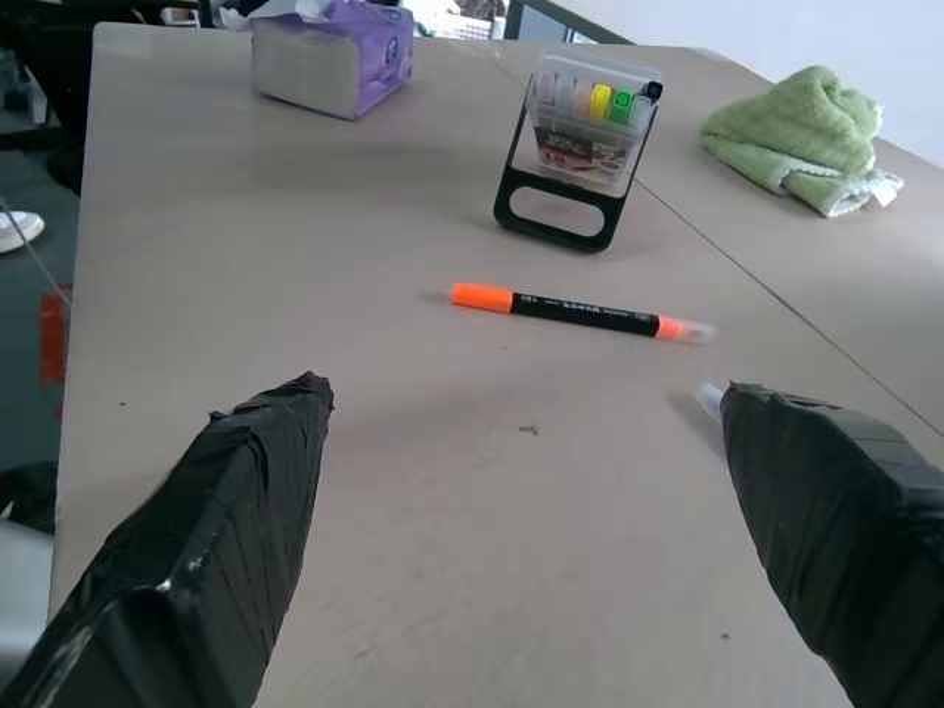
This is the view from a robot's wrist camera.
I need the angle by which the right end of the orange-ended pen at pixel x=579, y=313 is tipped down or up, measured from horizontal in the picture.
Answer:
down by 10 degrees
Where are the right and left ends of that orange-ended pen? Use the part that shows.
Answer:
x=714, y=336 and x=452, y=291
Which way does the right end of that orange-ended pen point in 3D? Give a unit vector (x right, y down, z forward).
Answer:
(0.98, 0.16, 0.07)
